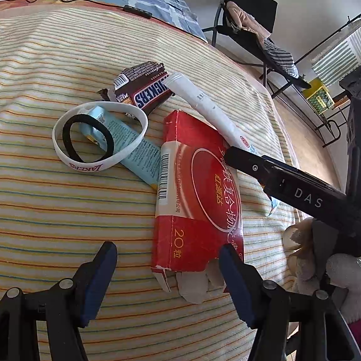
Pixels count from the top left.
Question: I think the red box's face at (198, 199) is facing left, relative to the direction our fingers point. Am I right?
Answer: no

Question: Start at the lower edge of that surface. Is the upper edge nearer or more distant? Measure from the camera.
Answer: more distant

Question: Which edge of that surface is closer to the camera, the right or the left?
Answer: left

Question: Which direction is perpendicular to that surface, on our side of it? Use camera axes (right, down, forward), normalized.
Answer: (0.56, -0.35, -0.75)

